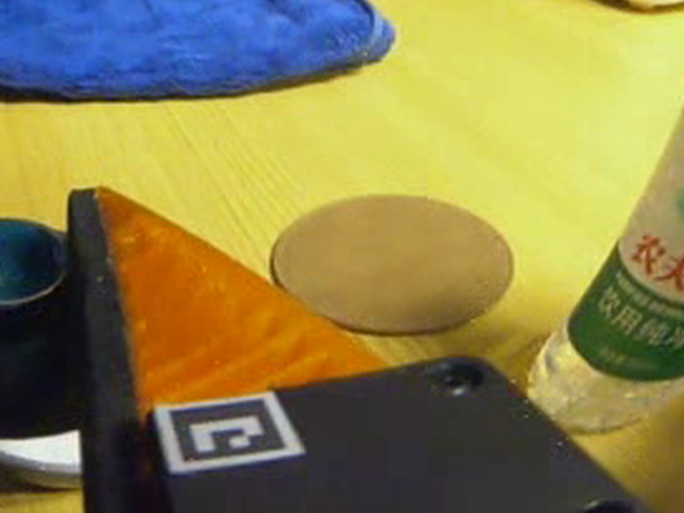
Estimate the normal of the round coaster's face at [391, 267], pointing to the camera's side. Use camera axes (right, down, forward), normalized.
x=0.15, y=-0.75, z=-0.64
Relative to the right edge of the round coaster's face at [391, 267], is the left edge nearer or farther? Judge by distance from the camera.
nearer
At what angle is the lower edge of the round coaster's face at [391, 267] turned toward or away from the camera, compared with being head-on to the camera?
49° toward
